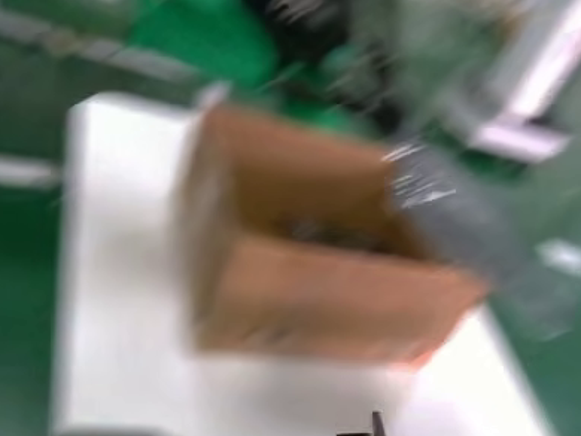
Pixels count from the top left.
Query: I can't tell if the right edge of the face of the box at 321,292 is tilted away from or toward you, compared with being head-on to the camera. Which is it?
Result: Away from me
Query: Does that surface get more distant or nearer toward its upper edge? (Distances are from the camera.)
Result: Nearer
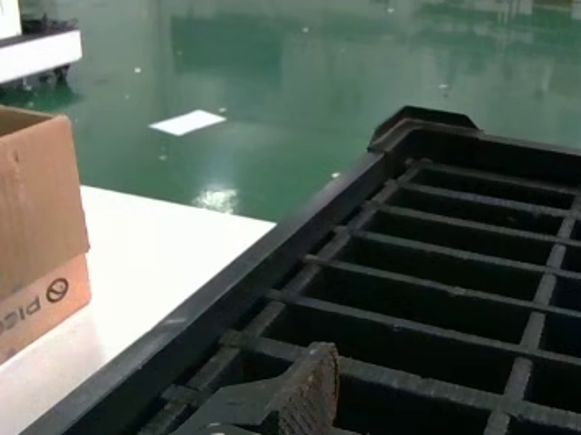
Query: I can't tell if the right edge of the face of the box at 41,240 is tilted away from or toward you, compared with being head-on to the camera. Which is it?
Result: Away from me
